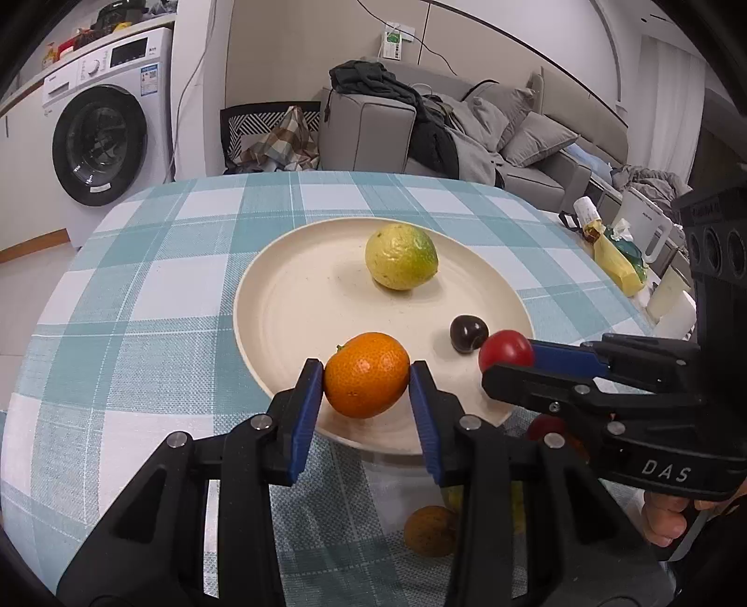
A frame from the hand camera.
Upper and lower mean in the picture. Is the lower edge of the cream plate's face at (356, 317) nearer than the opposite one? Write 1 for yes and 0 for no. 1
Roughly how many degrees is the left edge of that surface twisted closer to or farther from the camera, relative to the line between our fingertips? 8° closer
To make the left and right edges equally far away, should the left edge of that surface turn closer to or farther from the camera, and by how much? Turn it 10° farther from the camera
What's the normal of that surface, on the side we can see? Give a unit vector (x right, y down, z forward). (0.18, -0.69, -0.70)
